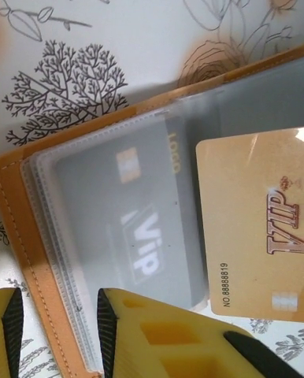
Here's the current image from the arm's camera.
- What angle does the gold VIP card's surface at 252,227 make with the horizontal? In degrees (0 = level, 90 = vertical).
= 47 deg
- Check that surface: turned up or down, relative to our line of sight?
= Down
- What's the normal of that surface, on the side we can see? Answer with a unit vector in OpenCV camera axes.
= [-0.13, 0.39, -0.91]
